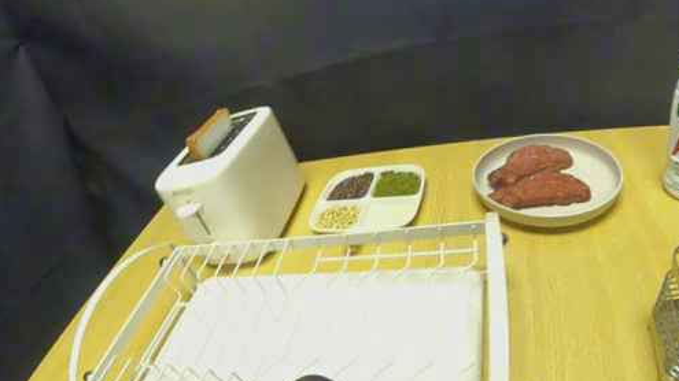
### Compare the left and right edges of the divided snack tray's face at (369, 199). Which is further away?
left

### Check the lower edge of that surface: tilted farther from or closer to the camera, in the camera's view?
closer

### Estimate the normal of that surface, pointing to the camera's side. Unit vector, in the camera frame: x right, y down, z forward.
x=-0.31, y=-0.80, z=-0.51

